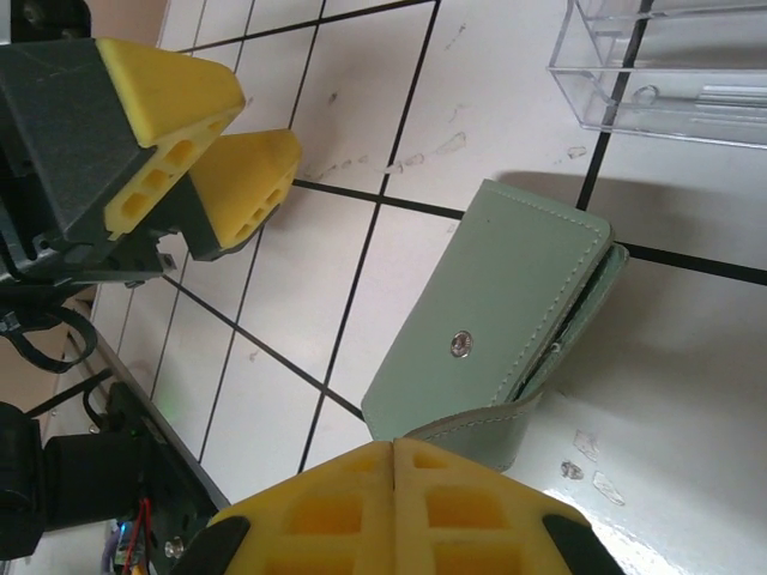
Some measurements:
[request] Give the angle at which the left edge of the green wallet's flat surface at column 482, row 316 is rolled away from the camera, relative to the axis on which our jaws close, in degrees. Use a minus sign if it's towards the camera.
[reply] 50
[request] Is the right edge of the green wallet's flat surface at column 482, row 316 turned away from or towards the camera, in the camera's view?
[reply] Towards.
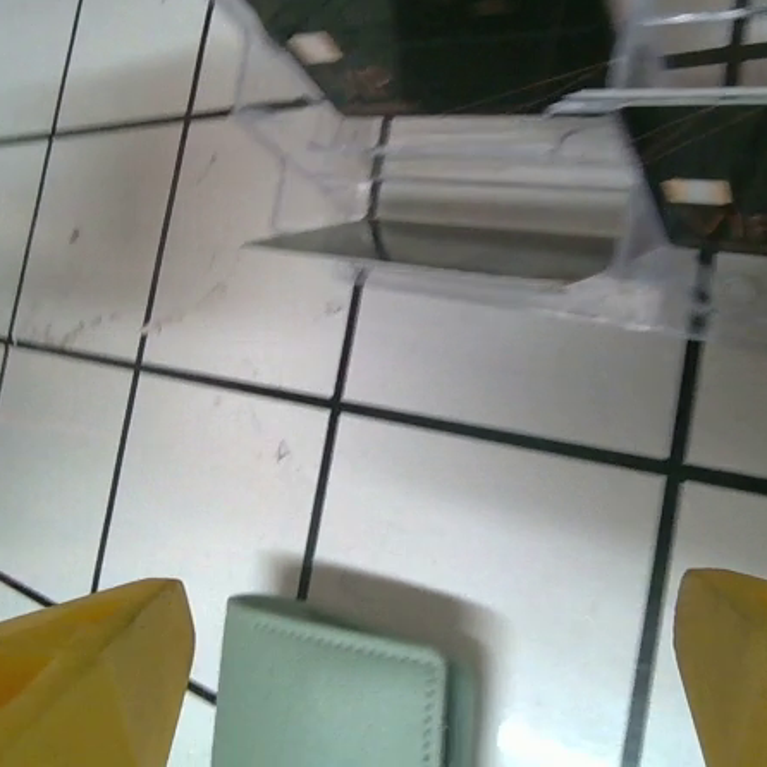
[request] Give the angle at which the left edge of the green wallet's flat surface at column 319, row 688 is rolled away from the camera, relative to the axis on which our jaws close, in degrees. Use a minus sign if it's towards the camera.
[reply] 28
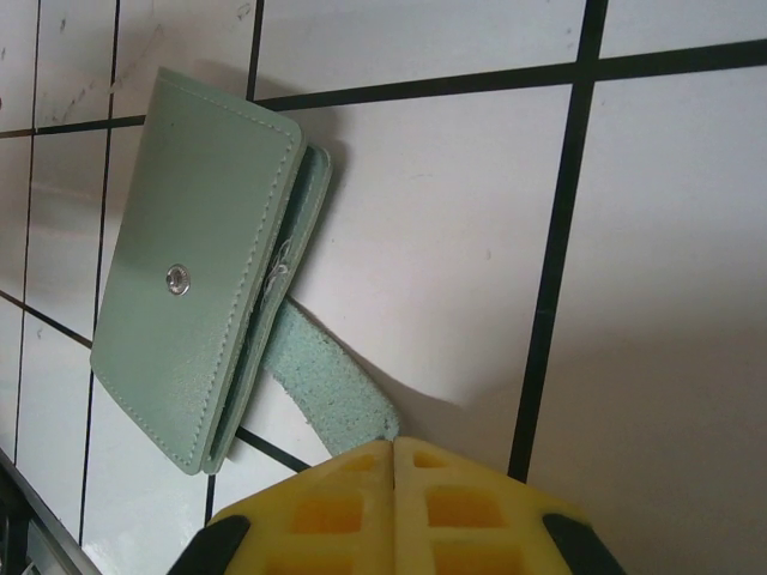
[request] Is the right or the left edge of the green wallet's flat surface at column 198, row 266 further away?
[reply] Left.
